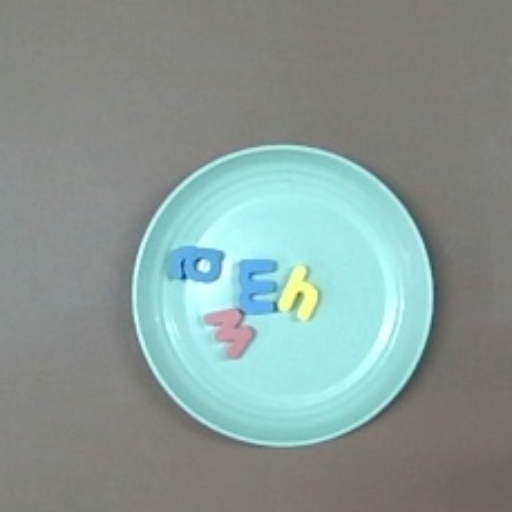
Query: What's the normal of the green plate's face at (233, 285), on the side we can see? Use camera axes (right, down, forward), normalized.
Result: (-0.06, -0.05, -1.00)
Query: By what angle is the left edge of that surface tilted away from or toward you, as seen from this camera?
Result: 5 deg away
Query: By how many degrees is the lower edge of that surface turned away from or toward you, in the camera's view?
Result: 1 deg toward
